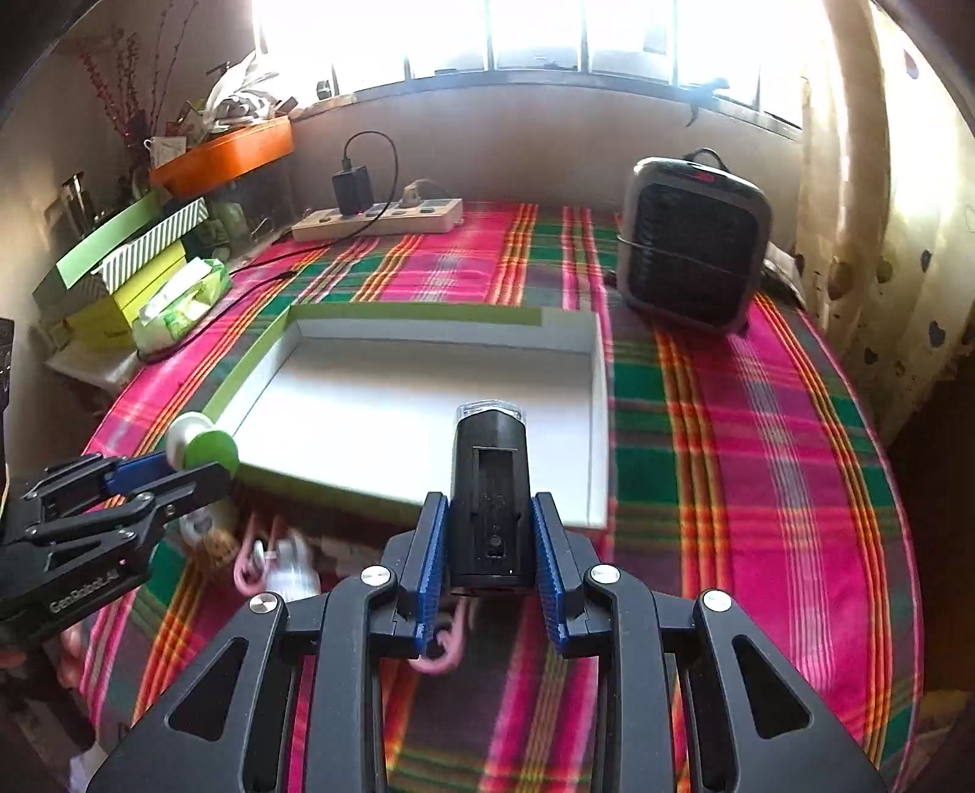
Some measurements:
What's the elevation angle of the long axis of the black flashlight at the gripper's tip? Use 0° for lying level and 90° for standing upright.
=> 10 degrees
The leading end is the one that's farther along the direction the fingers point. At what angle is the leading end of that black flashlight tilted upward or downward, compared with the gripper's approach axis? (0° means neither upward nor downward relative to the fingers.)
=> Up by 44 degrees
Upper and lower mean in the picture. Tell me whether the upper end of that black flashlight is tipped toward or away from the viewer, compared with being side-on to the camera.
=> Away
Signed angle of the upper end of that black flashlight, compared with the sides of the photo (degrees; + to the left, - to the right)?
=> 1
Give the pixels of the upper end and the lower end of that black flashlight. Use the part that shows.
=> [488, 402] and [491, 594]
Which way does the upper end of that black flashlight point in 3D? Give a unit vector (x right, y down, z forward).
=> [-0.01, -0.83, 0.55]
